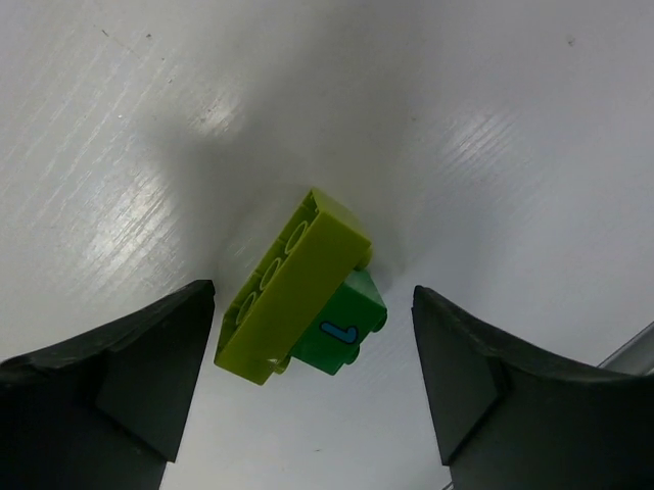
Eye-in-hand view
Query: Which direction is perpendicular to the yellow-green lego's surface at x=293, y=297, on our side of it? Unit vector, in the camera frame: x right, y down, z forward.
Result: x=0.09, y=0.33, z=-0.94
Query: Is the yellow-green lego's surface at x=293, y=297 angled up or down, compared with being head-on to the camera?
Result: Down
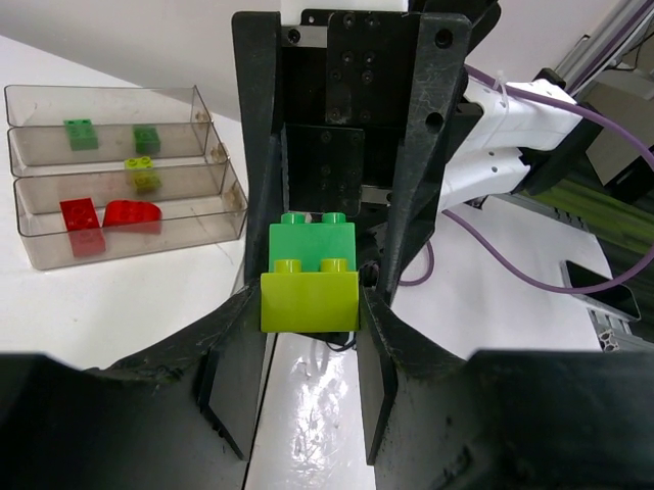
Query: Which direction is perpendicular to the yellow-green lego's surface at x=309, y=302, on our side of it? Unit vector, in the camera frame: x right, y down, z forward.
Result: x=-0.03, y=-0.01, z=-1.00
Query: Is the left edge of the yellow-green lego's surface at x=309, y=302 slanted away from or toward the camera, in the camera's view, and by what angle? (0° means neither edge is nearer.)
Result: Away by 4°
